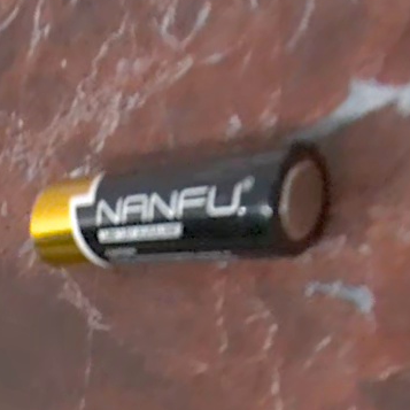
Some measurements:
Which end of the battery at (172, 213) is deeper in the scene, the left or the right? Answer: the left end
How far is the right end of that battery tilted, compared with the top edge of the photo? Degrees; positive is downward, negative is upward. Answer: -6
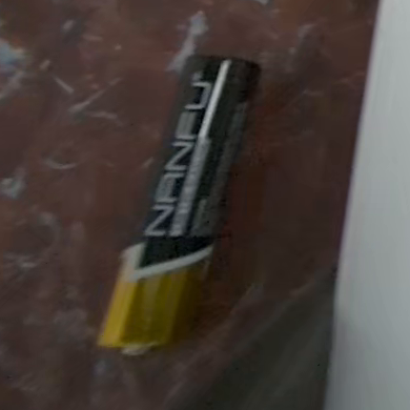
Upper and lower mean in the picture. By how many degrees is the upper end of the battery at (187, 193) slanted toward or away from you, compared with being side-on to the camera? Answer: 1° toward me
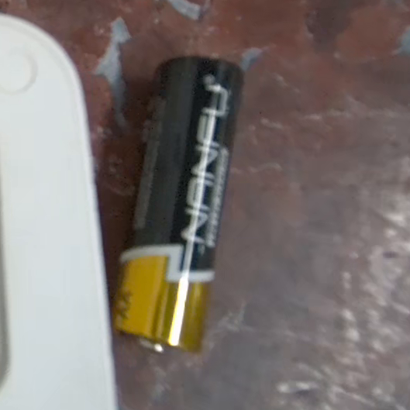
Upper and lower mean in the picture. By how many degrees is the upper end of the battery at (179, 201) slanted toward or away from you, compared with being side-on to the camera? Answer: 10° away from me
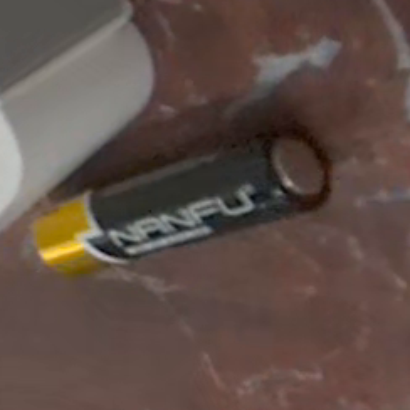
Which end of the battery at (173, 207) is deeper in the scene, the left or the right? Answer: the left end
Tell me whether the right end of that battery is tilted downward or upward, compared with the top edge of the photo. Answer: upward
